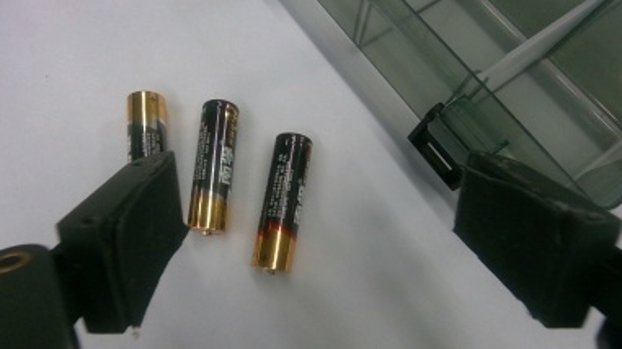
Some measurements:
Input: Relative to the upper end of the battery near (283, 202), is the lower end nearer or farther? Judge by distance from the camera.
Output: Nearer.
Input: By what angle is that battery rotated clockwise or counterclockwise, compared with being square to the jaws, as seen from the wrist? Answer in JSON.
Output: {"direction": "CW", "degrees": 13}
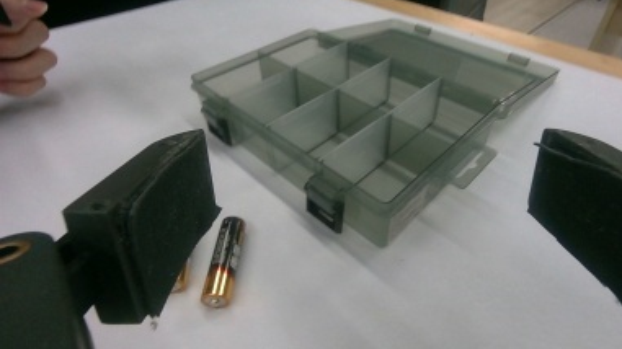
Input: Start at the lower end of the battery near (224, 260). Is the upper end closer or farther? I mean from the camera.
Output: Farther.
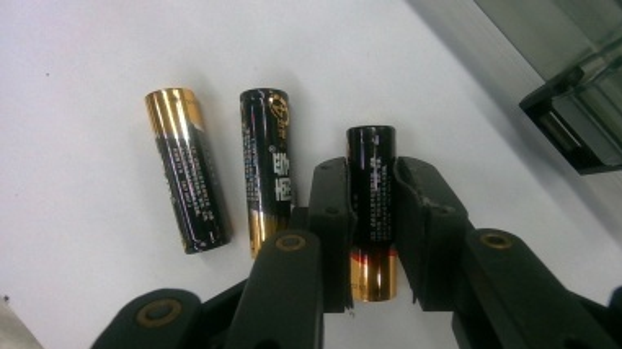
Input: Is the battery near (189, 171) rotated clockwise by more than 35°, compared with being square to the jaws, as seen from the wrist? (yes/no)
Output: No.
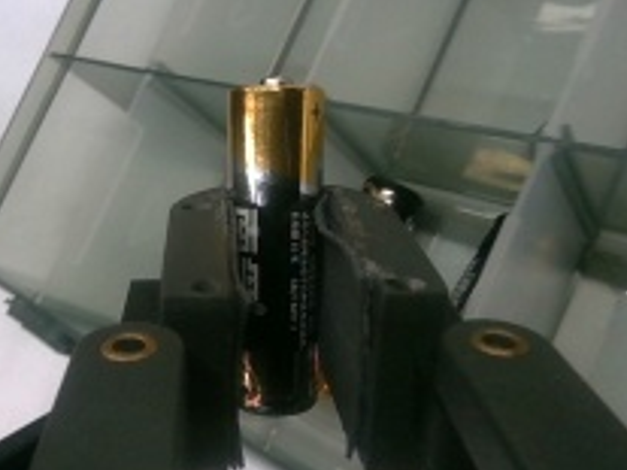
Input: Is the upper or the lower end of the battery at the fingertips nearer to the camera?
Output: Upper.
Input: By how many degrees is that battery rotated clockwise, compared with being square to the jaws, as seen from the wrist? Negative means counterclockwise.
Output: -3
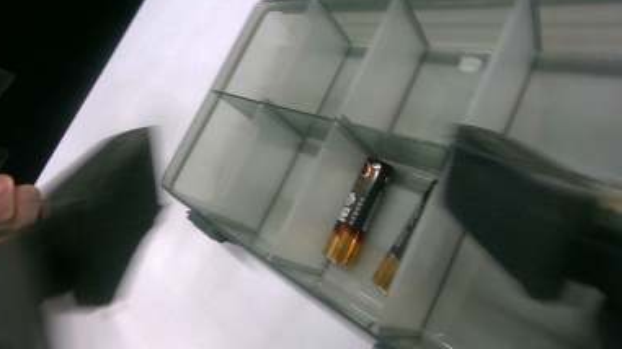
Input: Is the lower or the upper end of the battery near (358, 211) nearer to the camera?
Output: Lower.
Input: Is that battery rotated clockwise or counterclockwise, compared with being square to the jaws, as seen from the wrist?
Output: CW.
